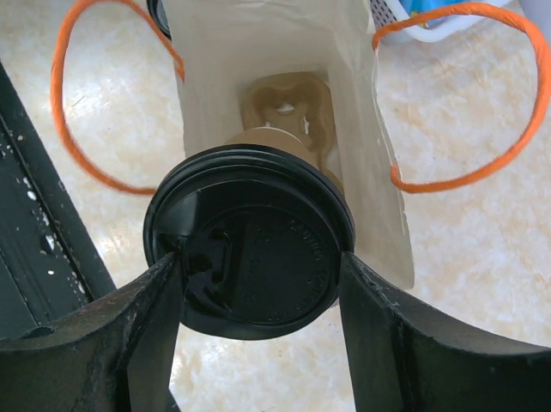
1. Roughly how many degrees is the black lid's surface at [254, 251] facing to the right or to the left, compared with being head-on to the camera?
5 deg left
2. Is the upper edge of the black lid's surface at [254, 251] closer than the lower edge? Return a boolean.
true
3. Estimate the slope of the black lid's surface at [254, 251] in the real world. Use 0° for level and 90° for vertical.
24 deg
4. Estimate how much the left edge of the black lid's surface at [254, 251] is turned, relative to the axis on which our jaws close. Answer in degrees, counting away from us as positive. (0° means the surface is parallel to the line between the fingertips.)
2
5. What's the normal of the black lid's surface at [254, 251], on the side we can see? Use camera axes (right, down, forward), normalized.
[-0.02, 0.30, -0.95]
